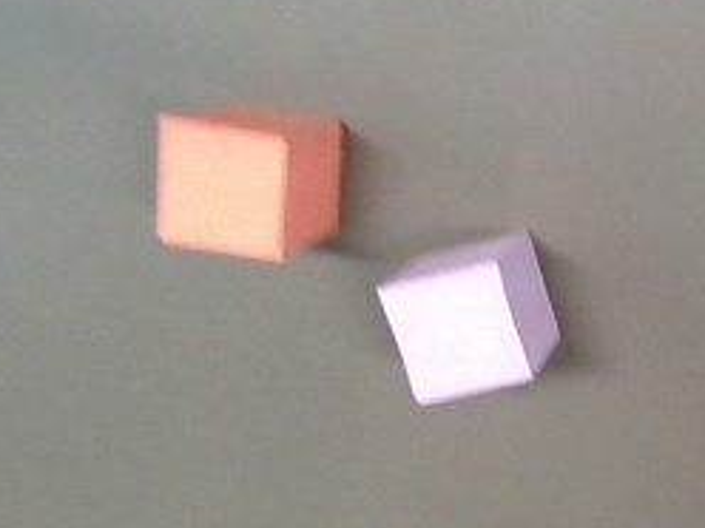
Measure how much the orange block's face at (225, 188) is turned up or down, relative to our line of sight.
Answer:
down by 14 degrees
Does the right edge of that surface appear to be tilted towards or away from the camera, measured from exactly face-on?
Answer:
towards the camera
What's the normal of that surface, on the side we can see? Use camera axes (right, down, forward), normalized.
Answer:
x=-0.37, y=0.27, z=-0.89
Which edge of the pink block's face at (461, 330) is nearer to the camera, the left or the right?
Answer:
the right edge
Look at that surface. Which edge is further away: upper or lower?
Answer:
the lower edge
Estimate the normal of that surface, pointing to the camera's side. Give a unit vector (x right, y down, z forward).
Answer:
x=-0.37, y=0.27, z=-0.89
